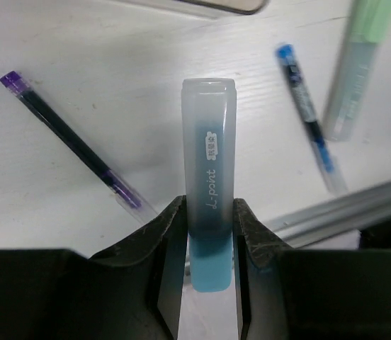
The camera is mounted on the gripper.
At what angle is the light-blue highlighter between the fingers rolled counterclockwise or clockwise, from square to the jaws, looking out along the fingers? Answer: clockwise by 2 deg
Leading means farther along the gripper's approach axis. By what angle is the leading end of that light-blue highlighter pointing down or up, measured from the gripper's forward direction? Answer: up by 65 deg
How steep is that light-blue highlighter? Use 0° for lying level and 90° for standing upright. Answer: 2 deg
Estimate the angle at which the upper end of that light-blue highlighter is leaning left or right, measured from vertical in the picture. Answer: 0 deg
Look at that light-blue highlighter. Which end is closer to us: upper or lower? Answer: the upper end
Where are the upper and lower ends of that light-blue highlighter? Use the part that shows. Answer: (211, 78) and (210, 292)
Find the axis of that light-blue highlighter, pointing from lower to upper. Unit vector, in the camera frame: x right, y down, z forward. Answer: (-0.02, -0.91, -0.42)
